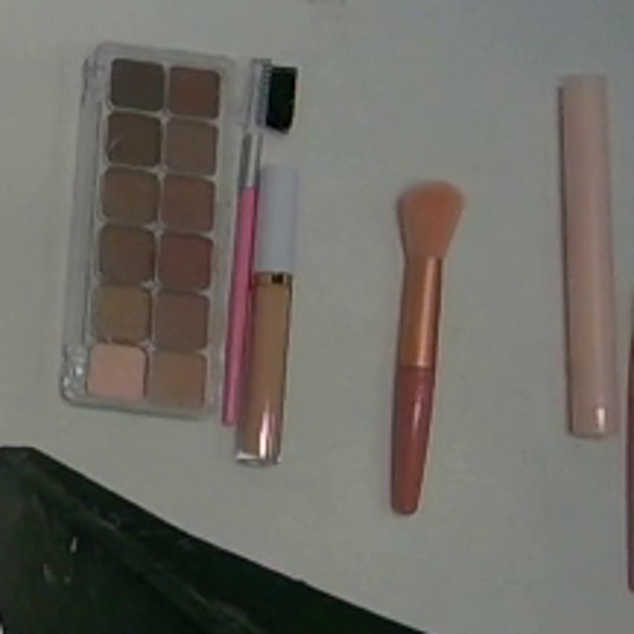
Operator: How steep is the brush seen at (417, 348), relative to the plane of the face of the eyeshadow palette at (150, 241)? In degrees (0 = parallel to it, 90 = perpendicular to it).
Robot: 0°.
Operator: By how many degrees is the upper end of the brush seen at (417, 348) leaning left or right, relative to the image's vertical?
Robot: Right by 5°.
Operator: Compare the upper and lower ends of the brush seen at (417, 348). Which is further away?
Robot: The upper end.
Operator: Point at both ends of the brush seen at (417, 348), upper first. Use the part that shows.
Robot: (432, 182) and (402, 513)
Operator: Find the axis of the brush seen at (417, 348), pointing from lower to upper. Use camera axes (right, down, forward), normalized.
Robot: x=0.09, y=-0.97, z=0.24
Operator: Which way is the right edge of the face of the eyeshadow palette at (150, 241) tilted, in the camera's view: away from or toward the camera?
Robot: Away from the camera.
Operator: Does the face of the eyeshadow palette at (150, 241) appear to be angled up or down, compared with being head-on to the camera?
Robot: Up.
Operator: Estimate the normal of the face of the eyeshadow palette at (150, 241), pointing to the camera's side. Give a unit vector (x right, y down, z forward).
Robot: x=0.47, y=-0.18, z=-0.86
